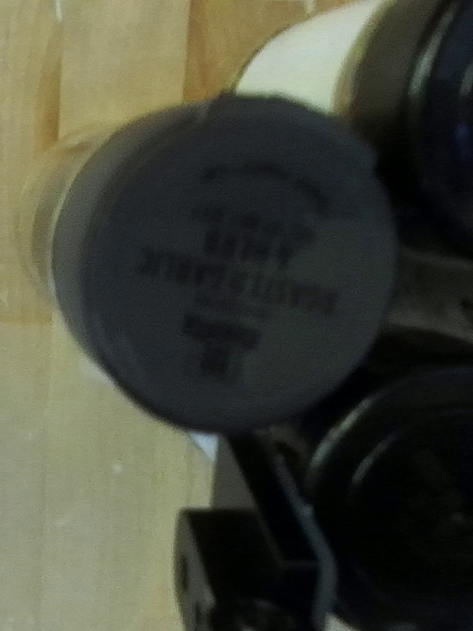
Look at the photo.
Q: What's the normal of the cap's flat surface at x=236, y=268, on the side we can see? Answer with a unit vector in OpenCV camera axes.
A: x=0.22, y=0.07, z=-0.97
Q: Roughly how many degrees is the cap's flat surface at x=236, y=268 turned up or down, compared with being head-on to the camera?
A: 2° down
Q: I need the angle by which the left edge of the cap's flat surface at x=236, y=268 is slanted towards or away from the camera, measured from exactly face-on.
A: 13° towards
